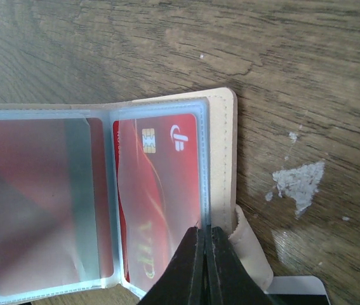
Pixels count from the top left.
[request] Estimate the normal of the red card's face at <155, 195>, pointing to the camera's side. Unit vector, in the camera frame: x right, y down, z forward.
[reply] (-0.66, 0.10, -0.75)
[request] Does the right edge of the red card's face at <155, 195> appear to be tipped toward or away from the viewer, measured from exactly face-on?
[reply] Toward.
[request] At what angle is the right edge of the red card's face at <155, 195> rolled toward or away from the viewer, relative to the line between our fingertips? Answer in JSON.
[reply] {"direction": "toward", "degrees": 36}
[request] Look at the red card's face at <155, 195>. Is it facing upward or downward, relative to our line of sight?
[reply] Down.
